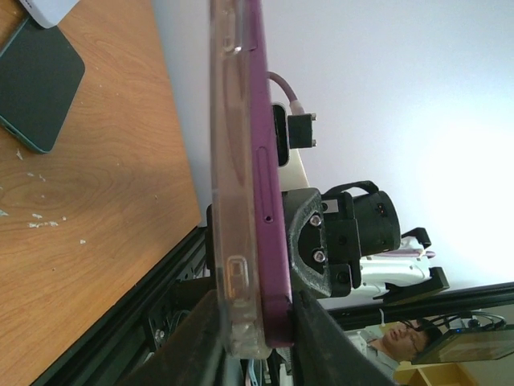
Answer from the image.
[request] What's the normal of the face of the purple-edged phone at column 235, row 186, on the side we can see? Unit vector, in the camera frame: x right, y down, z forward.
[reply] [0.01, -0.09, -1.00]
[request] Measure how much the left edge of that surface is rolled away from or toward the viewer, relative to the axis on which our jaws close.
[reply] 1 degree toward the viewer
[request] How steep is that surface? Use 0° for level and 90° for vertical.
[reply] 83 degrees
